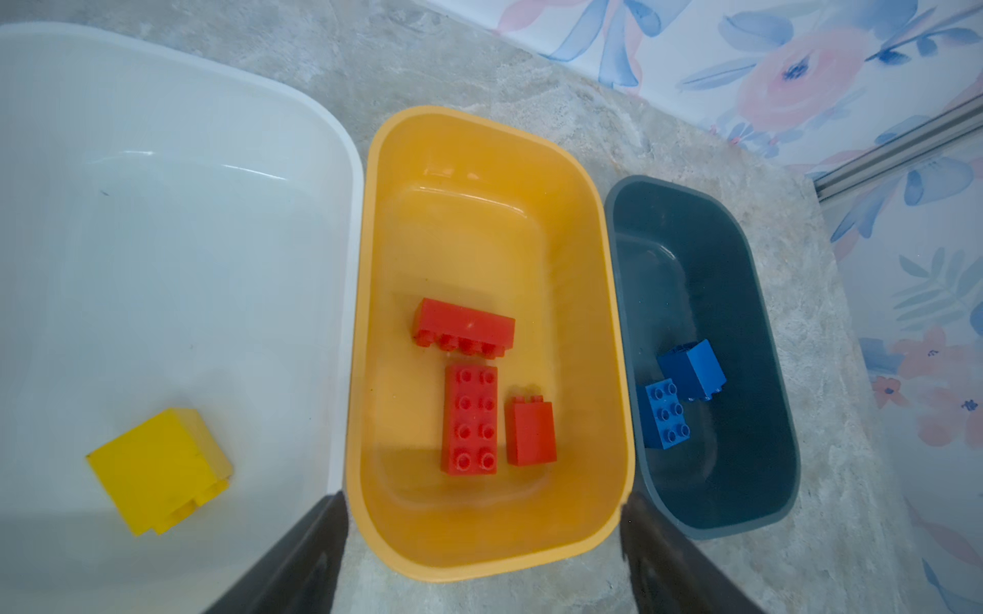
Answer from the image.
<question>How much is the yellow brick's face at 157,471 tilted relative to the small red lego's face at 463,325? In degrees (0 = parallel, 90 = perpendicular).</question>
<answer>1 deg.</answer>
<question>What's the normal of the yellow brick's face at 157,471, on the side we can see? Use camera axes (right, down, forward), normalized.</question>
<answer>(0.37, -0.27, -0.89)</answer>
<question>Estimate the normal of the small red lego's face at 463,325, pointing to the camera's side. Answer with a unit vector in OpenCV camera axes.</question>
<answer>(0.37, -0.25, -0.89)</answer>
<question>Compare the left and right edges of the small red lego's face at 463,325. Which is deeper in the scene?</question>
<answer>Right.</answer>
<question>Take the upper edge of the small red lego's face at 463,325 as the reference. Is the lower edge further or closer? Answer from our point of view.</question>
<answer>Closer.</answer>
